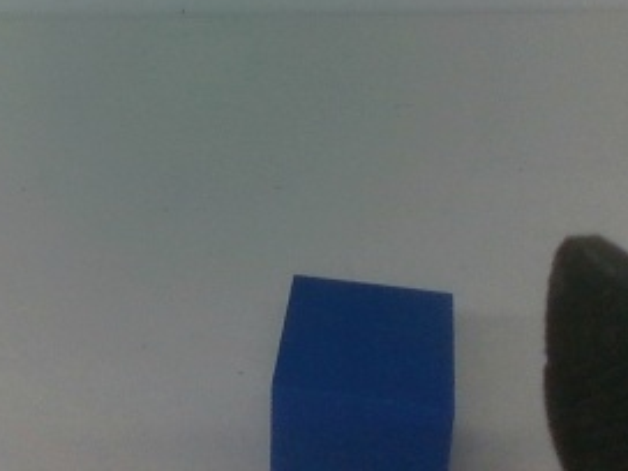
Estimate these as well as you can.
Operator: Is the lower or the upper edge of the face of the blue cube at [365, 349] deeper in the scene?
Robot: The upper edge
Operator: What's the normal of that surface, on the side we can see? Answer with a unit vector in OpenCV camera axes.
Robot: (0.05, -0.80, -0.60)
